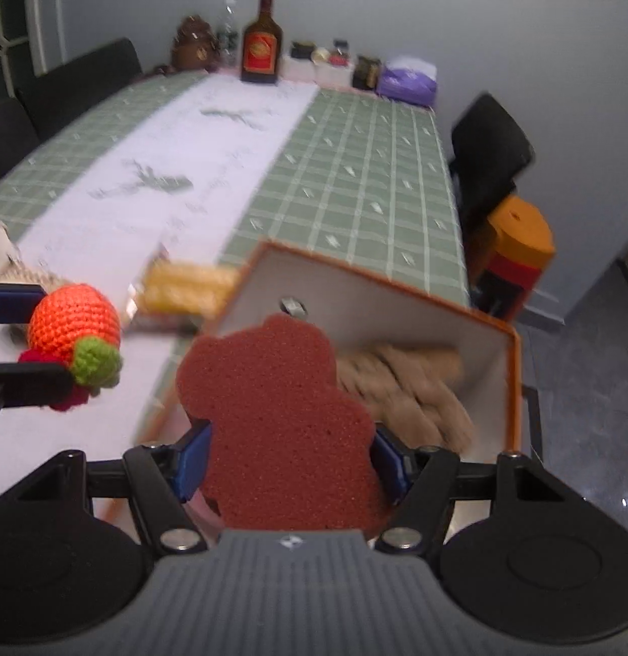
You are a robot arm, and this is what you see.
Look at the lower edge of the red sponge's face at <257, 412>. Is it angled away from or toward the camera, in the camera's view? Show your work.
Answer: Normal (right, down, forward): (-0.04, -0.69, -0.73)
Result: Toward
